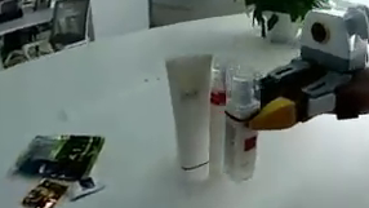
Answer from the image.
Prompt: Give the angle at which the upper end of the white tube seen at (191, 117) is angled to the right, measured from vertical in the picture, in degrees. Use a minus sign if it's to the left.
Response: -2

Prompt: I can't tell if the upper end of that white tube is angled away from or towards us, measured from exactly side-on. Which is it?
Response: Towards.

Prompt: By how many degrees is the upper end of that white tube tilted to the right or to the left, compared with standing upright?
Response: 0 deg.

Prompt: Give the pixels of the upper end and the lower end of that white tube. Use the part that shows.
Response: (189, 55) and (193, 179)

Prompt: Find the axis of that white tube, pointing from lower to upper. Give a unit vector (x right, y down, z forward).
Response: x=-0.04, y=-0.90, z=-0.43

